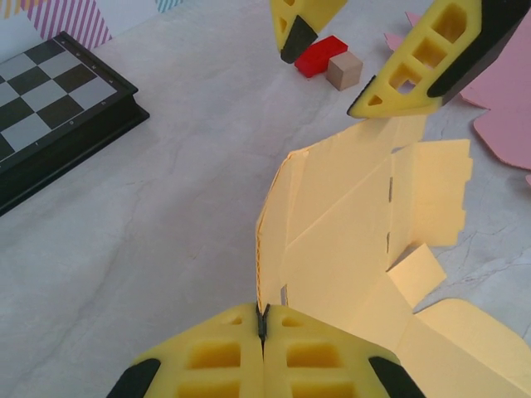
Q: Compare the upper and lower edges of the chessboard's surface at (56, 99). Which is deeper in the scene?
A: the upper edge
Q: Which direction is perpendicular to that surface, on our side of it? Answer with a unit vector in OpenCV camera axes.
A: (-0.04, -0.52, -0.85)
